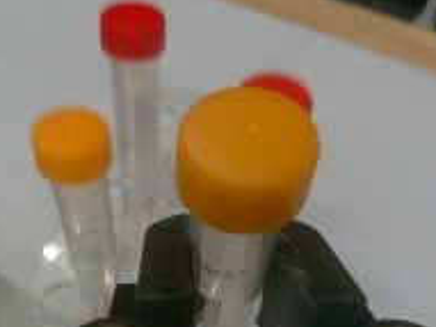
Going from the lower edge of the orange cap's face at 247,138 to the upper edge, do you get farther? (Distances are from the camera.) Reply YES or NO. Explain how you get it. Normal (right, down, forward): (0.02, -0.59, -0.81)
Result: YES
